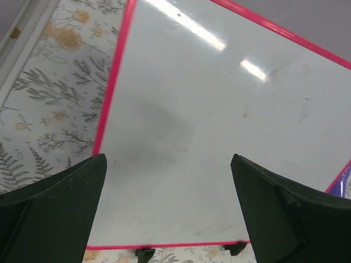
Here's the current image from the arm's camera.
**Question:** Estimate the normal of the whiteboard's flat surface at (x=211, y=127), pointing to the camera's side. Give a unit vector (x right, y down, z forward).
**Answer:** x=0.29, y=0.46, z=-0.84

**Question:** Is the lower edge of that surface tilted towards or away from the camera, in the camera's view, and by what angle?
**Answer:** away from the camera by 30 degrees

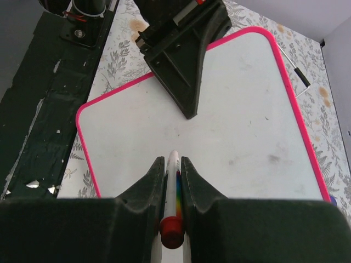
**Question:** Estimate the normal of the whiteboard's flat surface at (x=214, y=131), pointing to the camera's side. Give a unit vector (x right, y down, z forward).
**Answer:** x=-0.33, y=0.06, z=-0.94

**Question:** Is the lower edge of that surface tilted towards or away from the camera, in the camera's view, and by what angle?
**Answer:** away from the camera by 3 degrees

